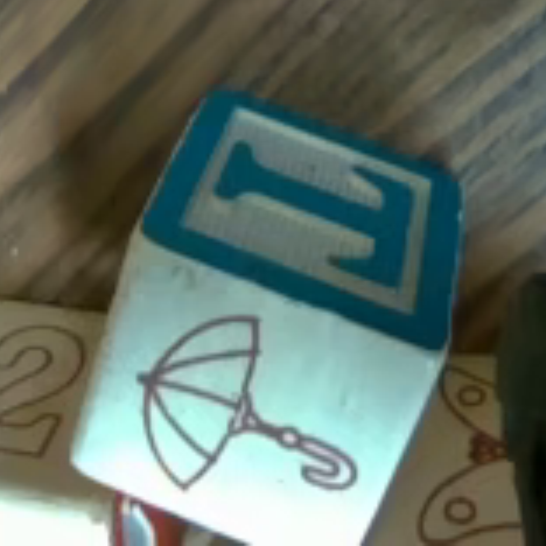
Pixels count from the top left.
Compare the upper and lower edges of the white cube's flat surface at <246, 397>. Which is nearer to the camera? upper
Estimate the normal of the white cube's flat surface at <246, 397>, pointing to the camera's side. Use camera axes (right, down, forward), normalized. [-0.21, 0.58, -0.79]
